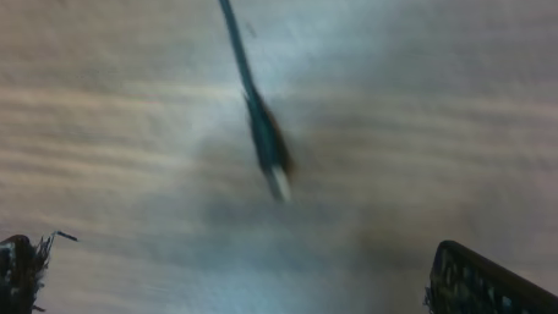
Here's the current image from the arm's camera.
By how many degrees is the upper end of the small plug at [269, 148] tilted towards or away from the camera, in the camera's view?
towards by 7°
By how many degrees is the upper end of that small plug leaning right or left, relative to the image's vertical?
left by 16°
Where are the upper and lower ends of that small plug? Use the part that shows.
[254, 96] and [285, 201]
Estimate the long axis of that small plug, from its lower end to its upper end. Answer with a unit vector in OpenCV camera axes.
[-0.27, -0.95, -0.14]
